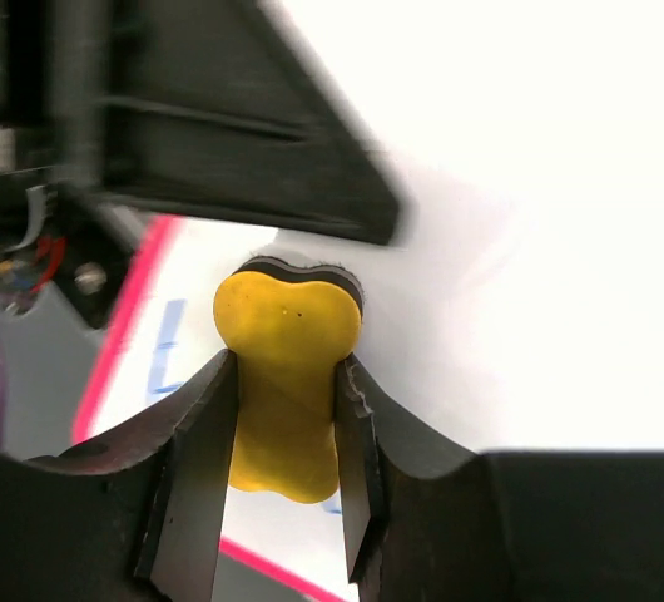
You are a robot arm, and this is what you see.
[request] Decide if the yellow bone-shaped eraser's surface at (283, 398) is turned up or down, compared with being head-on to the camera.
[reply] down
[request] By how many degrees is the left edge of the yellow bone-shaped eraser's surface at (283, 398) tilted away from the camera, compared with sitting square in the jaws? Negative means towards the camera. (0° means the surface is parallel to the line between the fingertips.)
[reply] 4
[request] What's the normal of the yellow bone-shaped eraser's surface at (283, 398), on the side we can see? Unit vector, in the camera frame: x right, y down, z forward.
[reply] (-0.03, 0.27, -0.96)
